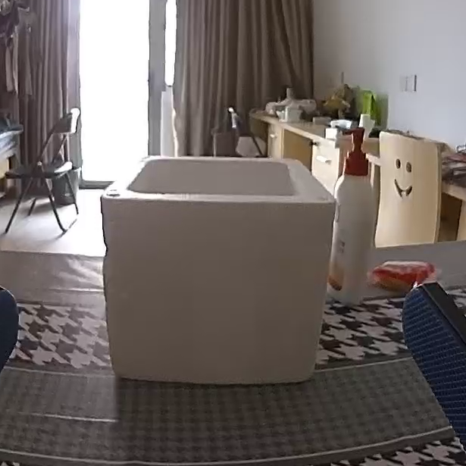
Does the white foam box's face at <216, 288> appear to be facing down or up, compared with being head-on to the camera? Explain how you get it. Normal (right, down, forward): x=0.04, y=0.33, z=-0.94
Result: down
